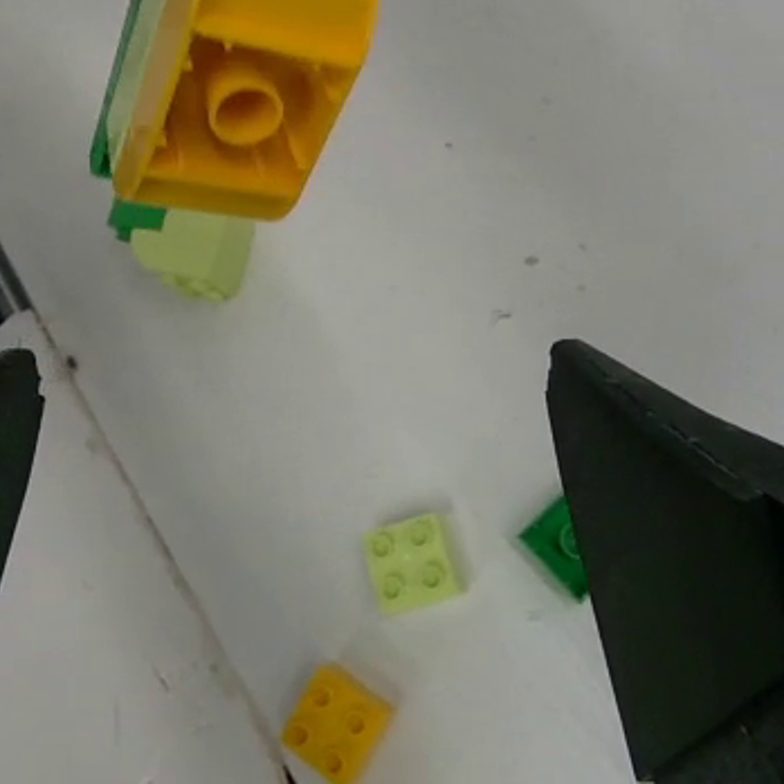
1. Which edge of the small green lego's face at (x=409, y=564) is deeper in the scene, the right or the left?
left
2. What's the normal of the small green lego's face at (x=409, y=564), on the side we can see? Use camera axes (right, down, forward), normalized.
[-0.26, -0.26, -0.93]
